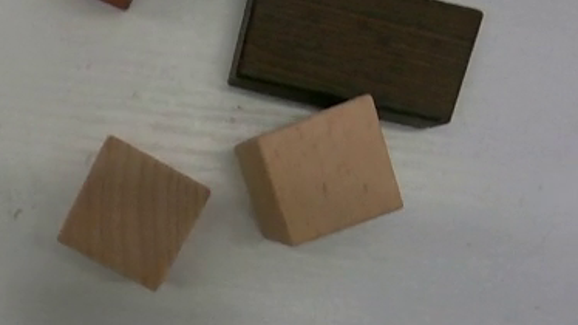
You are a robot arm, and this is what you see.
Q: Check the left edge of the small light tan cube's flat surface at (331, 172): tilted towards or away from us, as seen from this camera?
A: towards
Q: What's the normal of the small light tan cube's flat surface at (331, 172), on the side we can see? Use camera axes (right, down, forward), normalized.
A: (0.27, -0.04, -0.96)
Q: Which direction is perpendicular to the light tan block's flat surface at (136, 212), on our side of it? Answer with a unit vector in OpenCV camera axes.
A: (0.27, 0.00, -0.96)
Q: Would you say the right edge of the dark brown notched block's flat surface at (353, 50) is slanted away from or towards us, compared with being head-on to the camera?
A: away
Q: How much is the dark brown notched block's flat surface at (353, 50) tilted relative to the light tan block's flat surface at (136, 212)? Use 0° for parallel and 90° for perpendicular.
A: 2°
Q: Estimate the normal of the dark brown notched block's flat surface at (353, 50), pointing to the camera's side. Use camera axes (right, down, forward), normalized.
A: (0.26, -0.04, -0.97)
